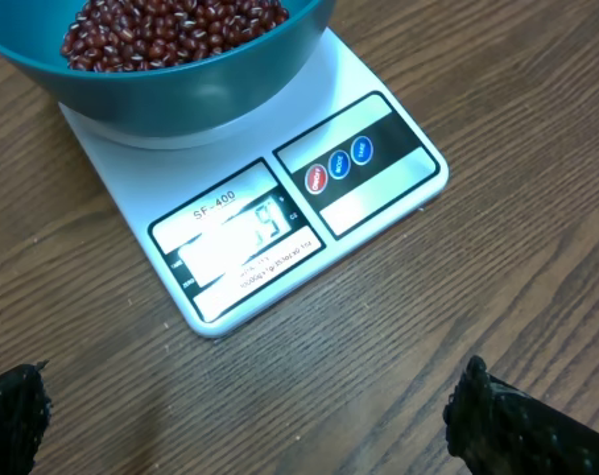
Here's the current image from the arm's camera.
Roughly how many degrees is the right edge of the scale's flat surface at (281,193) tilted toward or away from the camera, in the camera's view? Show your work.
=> Normal (right, down, forward): x=0.09, y=-0.28, z=-0.96
Result: 3° away.
